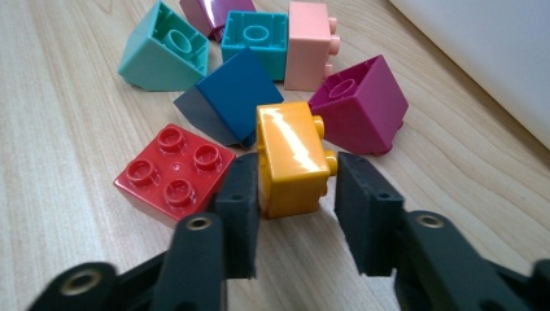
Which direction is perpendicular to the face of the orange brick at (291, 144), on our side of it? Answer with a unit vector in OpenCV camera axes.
(0.06, -0.48, -0.87)
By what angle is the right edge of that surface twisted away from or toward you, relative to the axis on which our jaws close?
Away by 3 degrees.
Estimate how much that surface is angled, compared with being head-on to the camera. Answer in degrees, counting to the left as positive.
-7
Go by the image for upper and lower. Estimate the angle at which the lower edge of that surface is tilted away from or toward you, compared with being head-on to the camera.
Toward by 31 degrees.
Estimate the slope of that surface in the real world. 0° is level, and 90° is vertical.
4 degrees.
